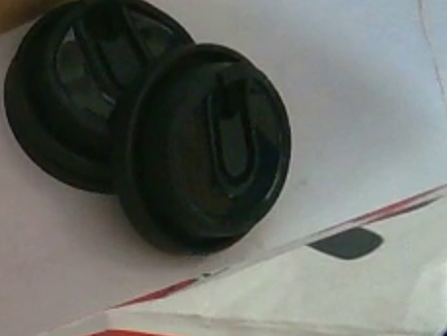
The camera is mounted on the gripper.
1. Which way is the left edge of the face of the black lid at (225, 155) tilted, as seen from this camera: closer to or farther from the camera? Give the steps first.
Normal (right, down, forward): (0.72, 0.00, -0.70)
Result: closer
